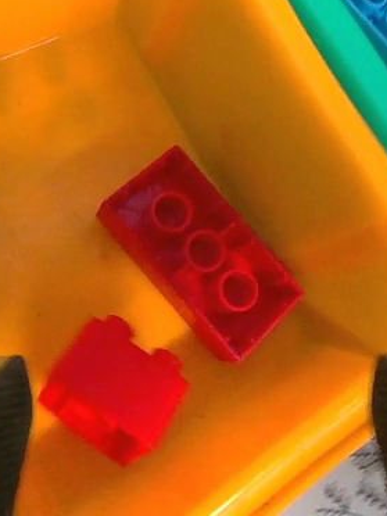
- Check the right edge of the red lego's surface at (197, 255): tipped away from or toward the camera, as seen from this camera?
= Away.
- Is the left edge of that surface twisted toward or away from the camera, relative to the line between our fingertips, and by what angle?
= 15 degrees toward.
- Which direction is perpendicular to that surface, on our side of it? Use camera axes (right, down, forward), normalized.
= (0.26, -0.14, -0.96)
